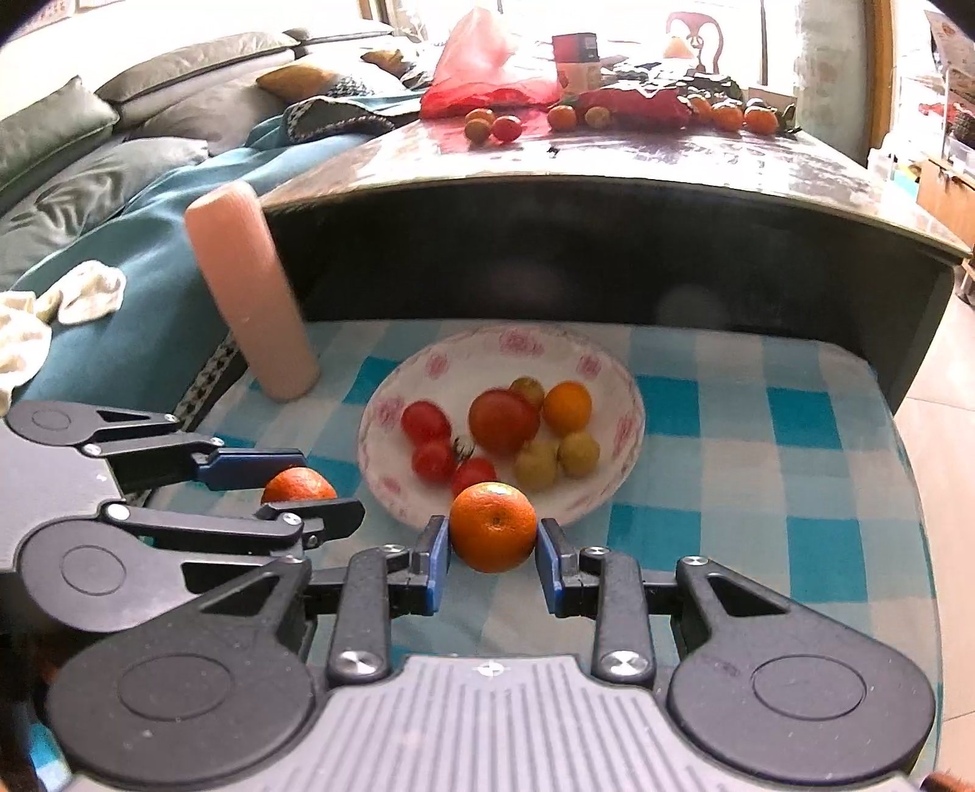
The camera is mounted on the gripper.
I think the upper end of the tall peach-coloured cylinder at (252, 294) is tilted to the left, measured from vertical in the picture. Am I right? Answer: yes
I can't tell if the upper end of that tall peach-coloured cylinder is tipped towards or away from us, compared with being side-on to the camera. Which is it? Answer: towards us
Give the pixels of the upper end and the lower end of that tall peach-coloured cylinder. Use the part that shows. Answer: (211, 190) and (300, 395)
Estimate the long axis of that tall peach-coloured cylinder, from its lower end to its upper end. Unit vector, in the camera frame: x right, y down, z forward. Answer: x=-0.11, y=-0.72, z=-0.68
